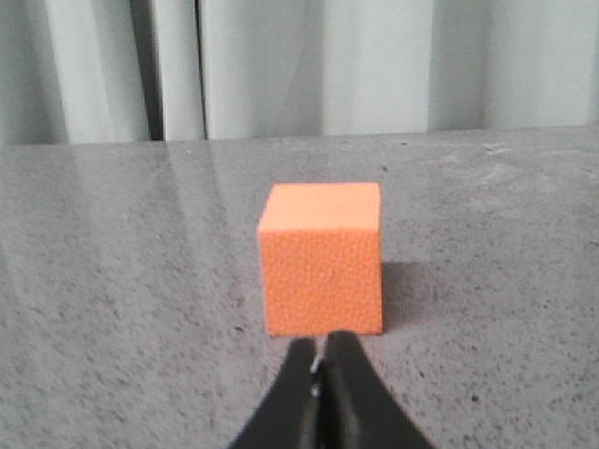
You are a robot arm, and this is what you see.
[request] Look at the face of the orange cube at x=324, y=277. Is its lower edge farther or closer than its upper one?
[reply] farther
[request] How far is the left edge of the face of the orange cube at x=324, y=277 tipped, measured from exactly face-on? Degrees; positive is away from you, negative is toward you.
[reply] 4
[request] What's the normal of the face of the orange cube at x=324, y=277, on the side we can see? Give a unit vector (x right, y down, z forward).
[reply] (-0.10, 0.40, -0.91)
